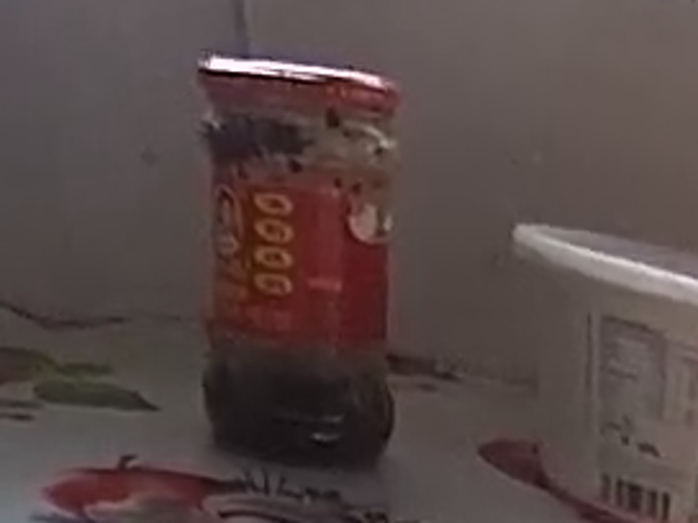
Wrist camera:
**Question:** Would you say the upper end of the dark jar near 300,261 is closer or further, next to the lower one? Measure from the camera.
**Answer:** closer

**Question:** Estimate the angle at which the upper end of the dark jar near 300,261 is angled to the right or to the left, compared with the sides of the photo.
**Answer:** 1 degree to the left

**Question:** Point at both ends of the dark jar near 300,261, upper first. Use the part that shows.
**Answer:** 293,62 and 298,463

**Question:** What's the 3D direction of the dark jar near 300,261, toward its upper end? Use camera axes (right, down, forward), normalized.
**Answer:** [0.07, -0.99, -0.15]

